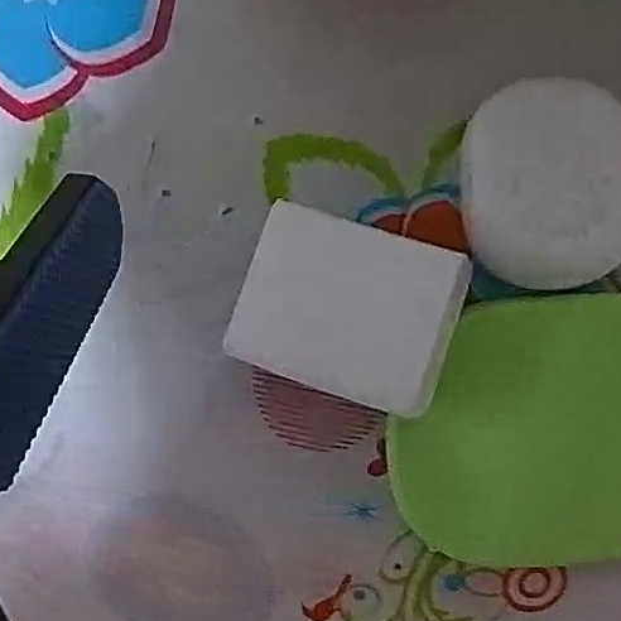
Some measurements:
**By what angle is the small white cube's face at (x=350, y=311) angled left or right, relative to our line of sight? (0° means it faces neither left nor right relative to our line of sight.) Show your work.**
Normal (right, down, forward): [-0.21, -0.04, -0.98]
Result: 9° left

